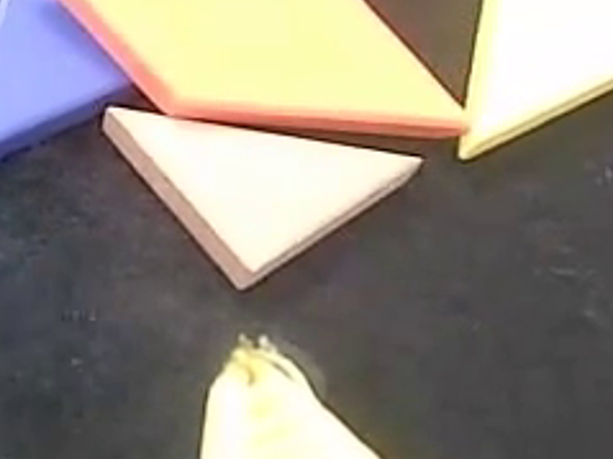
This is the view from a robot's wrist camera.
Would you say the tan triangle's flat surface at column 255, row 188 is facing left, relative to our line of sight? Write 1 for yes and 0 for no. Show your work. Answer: Normal (right, down, forward): x=0.28, y=-0.37, z=-0.89
Result: 0
